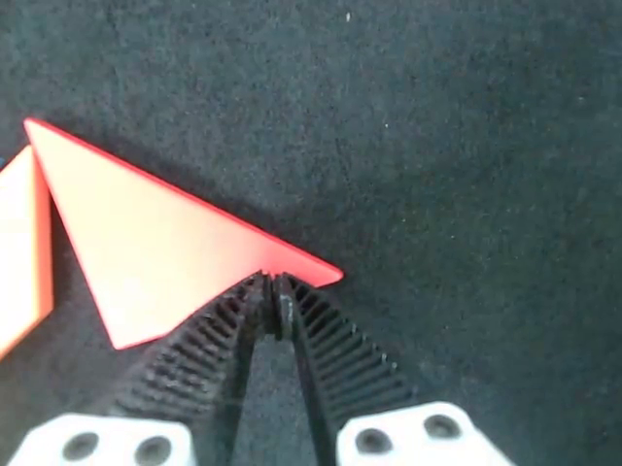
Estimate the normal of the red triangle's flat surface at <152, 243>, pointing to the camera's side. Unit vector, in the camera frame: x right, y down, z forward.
x=0.02, y=0.16, z=-0.99
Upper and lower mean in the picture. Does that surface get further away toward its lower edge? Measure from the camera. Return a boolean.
True
